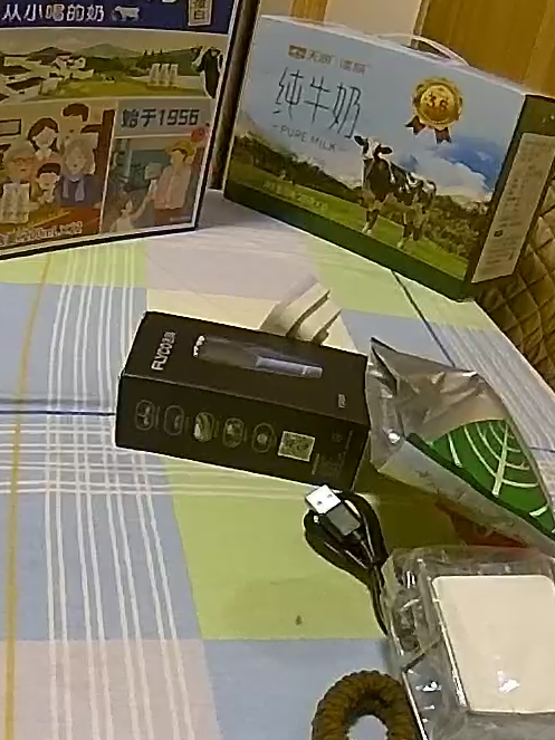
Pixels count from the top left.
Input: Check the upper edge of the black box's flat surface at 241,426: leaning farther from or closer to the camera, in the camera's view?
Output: Closer.
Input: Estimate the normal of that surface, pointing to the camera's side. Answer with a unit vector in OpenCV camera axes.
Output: [-0.04, 0.39, -0.92]
